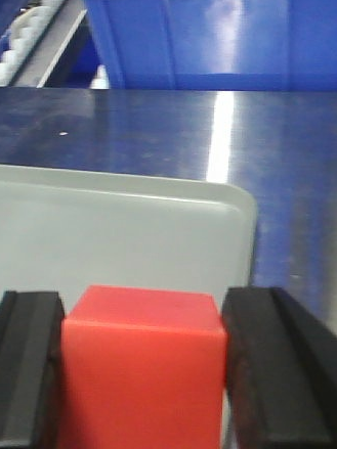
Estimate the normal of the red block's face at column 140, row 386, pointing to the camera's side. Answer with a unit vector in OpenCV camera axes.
[0.05, 0.22, -0.97]

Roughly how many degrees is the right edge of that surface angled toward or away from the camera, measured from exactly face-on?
0 degrees

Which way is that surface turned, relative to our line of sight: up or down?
down

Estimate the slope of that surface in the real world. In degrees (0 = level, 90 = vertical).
61 degrees

